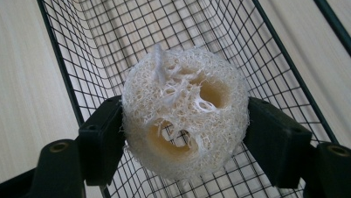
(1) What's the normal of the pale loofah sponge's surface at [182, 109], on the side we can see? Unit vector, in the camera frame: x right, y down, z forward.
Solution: x=0.07, y=0.04, z=-1.00
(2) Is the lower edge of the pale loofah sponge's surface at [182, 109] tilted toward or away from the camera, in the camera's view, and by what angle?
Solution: Away by 5°.
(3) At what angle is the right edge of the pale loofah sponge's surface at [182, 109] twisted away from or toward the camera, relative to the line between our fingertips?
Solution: Away by 1°.
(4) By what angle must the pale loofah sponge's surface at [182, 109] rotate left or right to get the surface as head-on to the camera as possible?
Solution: Turn it left by 6°.
